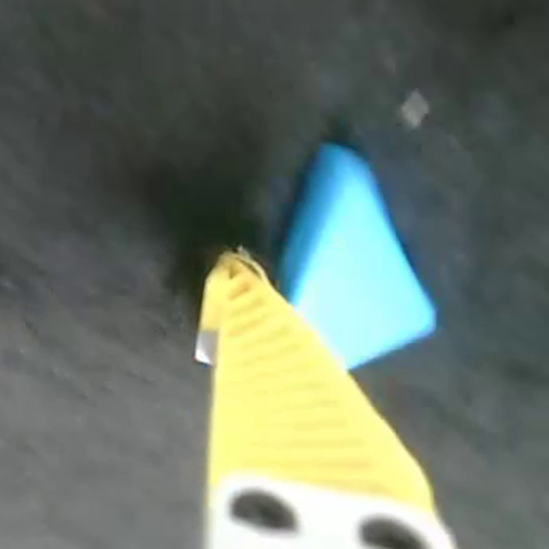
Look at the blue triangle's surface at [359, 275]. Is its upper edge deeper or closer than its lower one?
closer
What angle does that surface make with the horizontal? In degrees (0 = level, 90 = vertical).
2°
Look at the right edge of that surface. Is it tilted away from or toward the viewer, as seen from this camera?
away
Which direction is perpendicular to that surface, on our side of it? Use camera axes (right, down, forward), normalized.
(0.27, 0.54, -0.80)
